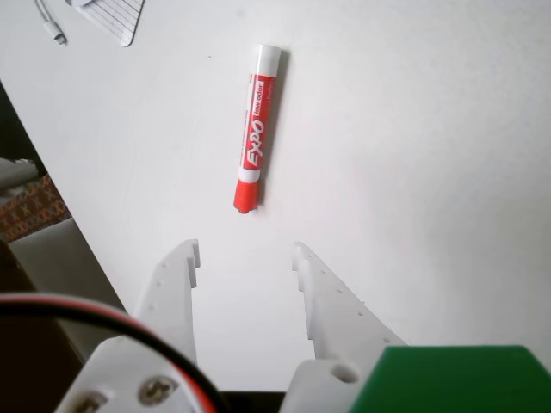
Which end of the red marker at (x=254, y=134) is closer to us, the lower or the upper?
upper
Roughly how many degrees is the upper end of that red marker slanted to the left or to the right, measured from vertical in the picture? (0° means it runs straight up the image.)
8 degrees right
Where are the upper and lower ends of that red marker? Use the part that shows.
(x=267, y=45) and (x=243, y=213)
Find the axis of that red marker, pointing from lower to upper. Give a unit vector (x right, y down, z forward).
x=0.18, y=-0.87, z=-0.45
